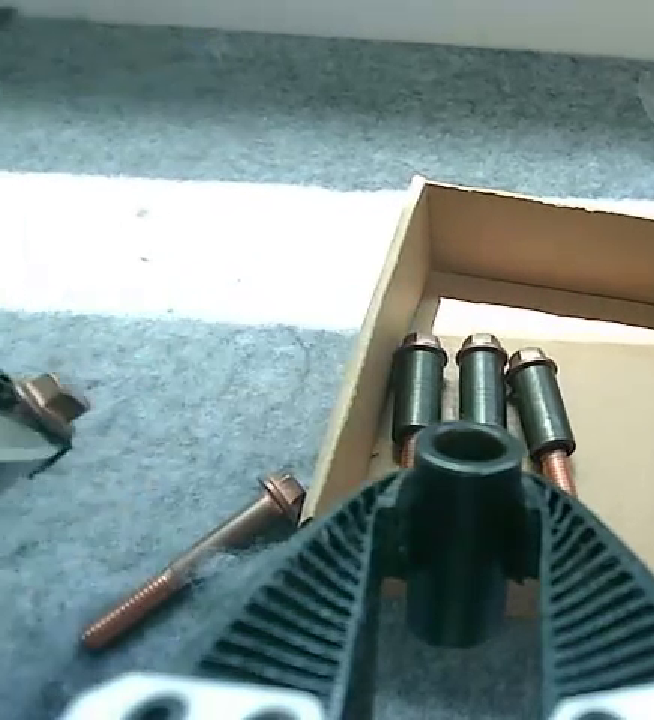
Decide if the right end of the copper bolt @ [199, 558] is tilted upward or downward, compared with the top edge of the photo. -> up
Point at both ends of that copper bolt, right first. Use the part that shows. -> [300, 484] and [83, 644]
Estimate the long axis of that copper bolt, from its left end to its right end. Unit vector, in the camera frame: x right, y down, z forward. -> x=0.80, y=-0.55, z=0.24
